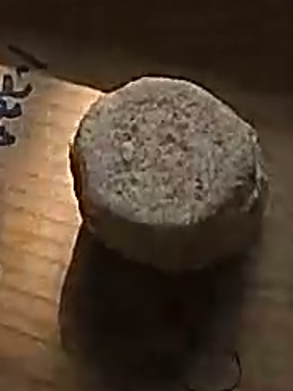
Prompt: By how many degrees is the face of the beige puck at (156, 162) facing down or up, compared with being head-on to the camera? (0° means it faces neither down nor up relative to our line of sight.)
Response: up by 17 degrees

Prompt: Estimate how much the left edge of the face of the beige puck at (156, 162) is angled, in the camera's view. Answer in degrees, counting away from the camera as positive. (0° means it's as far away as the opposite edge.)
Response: 9

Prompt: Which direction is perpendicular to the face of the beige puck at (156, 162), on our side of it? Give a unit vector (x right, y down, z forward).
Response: (-0.16, -0.25, -0.95)

